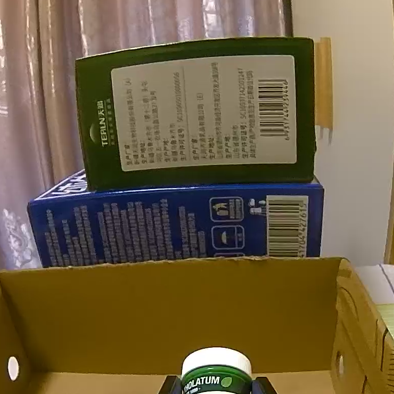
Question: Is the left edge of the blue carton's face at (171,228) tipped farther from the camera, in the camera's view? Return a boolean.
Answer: True

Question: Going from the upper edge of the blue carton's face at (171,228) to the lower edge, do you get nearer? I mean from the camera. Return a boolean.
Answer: False

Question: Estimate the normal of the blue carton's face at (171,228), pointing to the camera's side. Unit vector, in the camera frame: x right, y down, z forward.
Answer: [-0.13, 0.27, -0.95]

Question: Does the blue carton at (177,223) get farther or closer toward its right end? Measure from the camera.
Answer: Closer

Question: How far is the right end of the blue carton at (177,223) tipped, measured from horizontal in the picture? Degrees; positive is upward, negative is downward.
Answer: 3

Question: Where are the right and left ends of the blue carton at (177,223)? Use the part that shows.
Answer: (325,219) and (30,235)

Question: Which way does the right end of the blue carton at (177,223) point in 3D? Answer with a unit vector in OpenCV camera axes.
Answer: [0.99, -0.06, -0.15]

